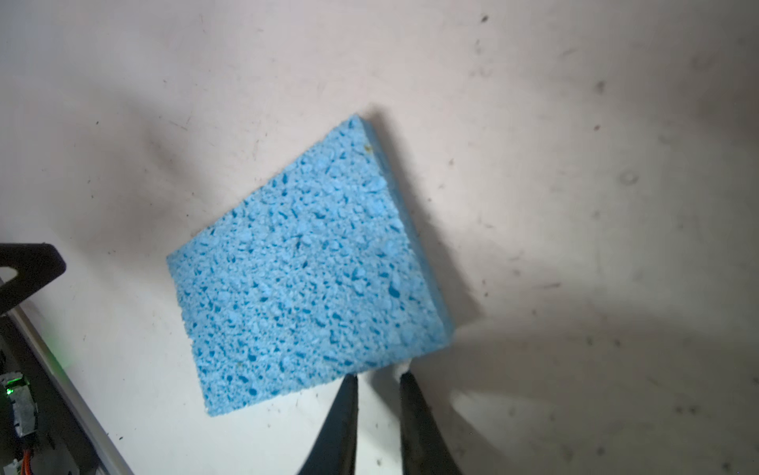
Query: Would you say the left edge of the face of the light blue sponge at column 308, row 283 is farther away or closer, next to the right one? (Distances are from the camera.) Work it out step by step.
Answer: Normal (right, down, forward): (-0.40, 0.05, -0.92)
Result: Farther away.
